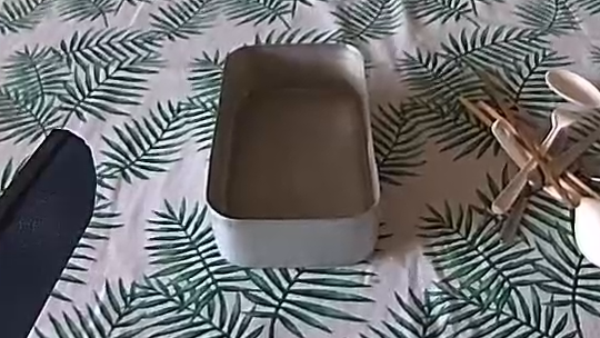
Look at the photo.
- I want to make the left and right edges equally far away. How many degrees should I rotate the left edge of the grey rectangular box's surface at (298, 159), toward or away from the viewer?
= turn it toward the viewer by 4°
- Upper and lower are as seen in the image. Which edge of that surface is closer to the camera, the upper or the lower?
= the lower edge
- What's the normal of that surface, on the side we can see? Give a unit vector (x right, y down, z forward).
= (-0.04, -0.70, -0.71)
